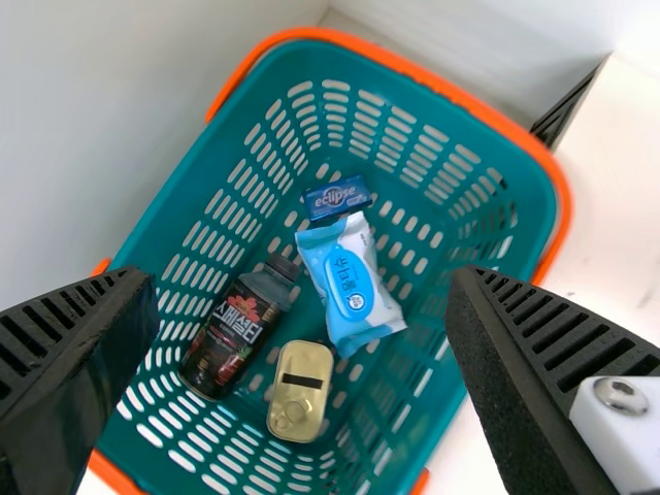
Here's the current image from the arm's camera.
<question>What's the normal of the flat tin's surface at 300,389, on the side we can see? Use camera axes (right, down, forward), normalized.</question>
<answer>(-0.02, -0.11, -0.99)</answer>
